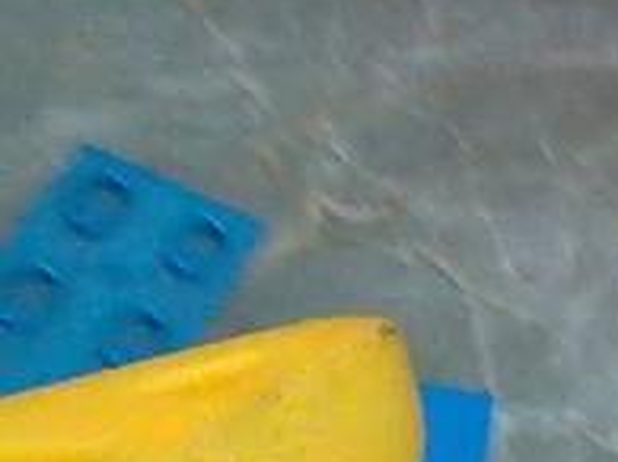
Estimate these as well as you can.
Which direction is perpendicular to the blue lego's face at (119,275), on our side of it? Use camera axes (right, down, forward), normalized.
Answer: (0.23, -0.22, -0.95)
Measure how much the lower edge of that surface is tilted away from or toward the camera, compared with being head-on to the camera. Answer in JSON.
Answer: {"direction": "toward", "degrees": 12}
